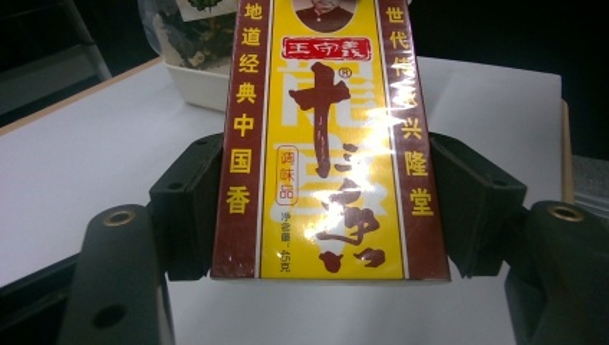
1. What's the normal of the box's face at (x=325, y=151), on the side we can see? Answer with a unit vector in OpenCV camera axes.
(0.02, -0.35, -0.94)
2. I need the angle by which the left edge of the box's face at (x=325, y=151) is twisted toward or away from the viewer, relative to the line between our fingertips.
toward by 1°
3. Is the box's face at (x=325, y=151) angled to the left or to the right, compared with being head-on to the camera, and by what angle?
right by 5°
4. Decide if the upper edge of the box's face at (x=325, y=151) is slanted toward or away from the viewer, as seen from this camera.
away
